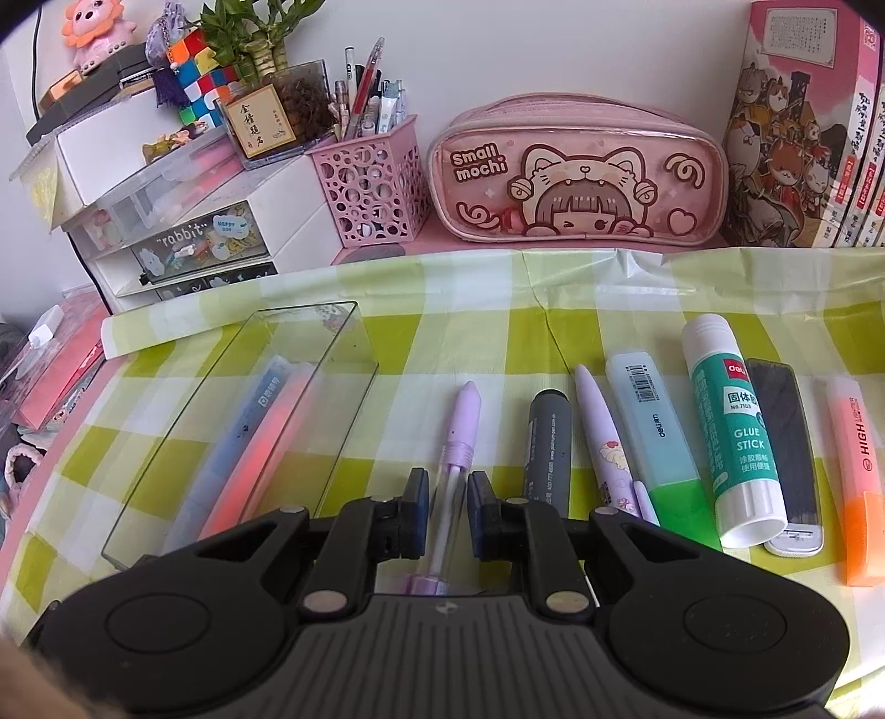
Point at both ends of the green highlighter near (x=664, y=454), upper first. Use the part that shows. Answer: (x=620, y=351) and (x=700, y=559)
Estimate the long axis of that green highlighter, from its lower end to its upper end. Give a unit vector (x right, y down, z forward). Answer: (-0.03, -0.67, 0.74)
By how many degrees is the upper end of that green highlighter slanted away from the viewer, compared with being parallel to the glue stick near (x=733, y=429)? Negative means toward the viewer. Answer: -5
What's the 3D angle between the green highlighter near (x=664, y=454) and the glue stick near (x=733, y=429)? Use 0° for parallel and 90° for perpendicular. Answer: 14 degrees
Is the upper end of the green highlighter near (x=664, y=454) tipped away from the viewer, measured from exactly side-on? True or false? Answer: true
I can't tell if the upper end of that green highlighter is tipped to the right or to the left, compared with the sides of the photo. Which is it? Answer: left
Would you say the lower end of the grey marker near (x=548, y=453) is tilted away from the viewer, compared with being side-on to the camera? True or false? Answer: false
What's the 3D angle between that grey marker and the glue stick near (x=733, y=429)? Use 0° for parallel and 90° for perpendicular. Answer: 8 degrees
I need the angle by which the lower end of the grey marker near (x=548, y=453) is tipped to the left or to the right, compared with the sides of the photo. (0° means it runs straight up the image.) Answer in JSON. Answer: {"direction": "left", "degrees": 2}
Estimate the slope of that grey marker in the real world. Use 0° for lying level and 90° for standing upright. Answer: 8 degrees
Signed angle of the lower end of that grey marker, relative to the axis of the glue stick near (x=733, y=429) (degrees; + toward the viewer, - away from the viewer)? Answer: 7
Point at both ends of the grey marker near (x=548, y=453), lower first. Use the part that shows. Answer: (x=545, y=516) and (x=550, y=389)
